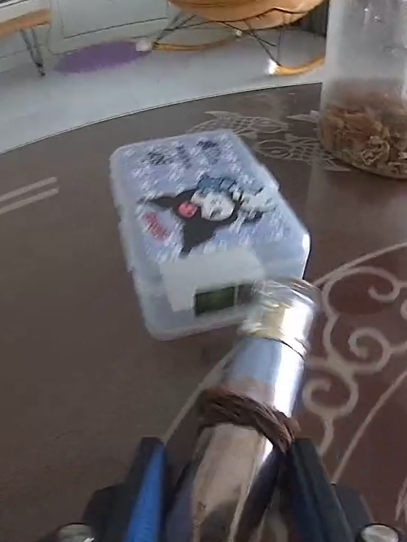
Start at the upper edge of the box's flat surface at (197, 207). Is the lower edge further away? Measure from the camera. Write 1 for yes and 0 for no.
0
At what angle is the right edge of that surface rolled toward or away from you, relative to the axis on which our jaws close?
1° toward
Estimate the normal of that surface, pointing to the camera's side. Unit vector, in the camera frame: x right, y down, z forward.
(-0.03, -0.71, -0.70)
